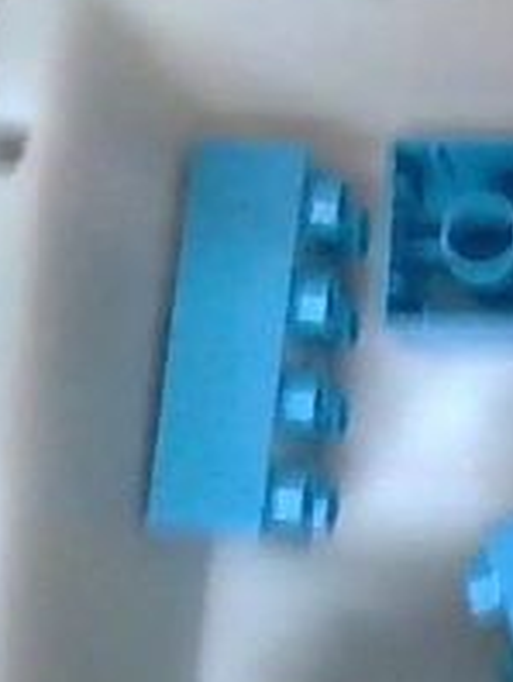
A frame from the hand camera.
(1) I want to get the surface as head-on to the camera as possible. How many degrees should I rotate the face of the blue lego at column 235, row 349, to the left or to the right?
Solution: Turn it right by 17 degrees
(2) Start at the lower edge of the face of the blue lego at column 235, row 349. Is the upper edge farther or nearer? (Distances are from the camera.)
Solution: Farther
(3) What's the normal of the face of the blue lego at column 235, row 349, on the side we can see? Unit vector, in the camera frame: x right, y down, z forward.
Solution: (-0.28, -0.20, -0.94)
